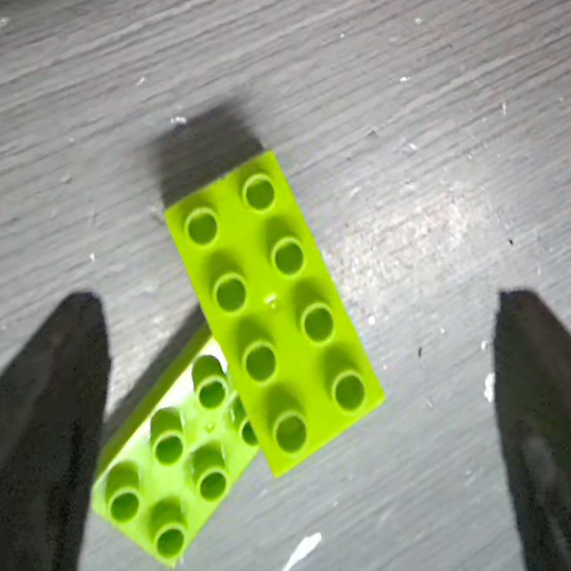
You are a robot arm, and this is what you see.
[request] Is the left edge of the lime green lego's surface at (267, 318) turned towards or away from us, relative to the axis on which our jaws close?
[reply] Towards.
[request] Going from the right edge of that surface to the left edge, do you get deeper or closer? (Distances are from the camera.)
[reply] Closer.
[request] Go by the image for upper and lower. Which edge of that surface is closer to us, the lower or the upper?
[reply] Upper.
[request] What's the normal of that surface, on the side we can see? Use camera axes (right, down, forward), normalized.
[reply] (0.20, 0.15, -0.97)
